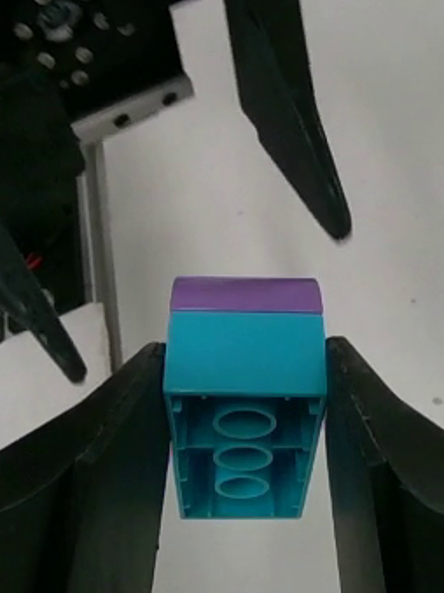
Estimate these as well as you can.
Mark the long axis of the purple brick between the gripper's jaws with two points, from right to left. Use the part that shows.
(322, 295) and (170, 294)

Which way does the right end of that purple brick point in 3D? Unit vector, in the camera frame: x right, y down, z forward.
(1.00, 0.01, -0.01)

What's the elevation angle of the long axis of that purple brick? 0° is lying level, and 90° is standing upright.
25°

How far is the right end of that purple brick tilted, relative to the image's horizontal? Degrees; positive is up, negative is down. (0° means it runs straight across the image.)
-1

